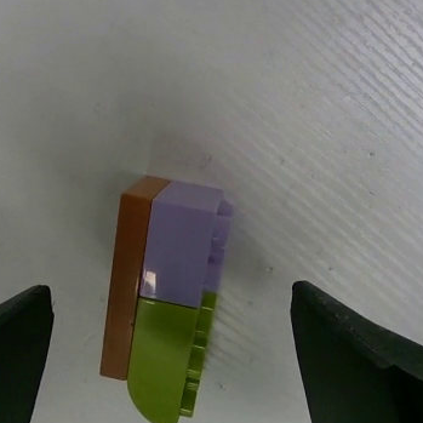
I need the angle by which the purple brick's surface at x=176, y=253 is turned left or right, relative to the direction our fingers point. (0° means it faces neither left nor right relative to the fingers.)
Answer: 5 deg left
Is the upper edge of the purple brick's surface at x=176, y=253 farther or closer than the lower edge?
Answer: closer
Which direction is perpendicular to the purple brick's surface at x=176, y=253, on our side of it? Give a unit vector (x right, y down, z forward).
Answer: [-0.03, 0.19, -0.98]
